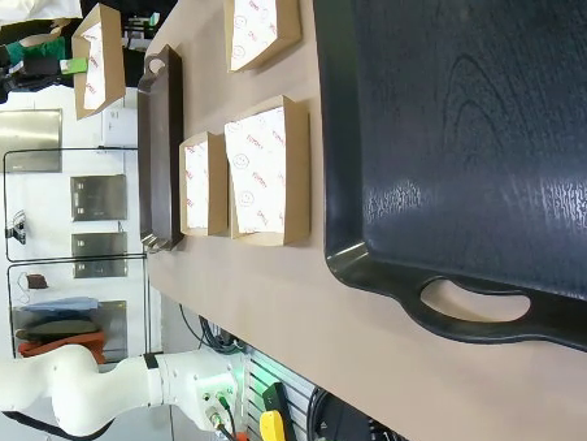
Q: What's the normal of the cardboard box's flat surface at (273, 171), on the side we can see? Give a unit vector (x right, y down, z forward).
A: x=-0.86, y=0.07, z=-0.50
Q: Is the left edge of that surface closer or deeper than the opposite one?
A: Deeper.
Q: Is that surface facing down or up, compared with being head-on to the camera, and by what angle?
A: 4° down.
